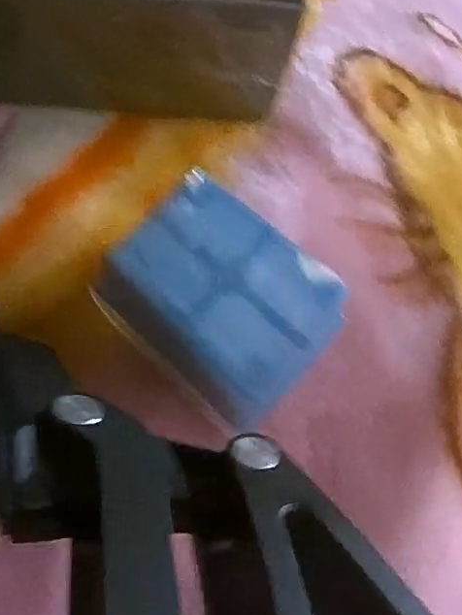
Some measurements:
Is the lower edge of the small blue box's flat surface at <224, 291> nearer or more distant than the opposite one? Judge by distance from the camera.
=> nearer
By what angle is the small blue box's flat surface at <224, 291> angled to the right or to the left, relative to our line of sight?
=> 11° right
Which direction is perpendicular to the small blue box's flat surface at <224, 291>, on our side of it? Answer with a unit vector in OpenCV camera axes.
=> x=0.18, y=-0.38, z=-0.91
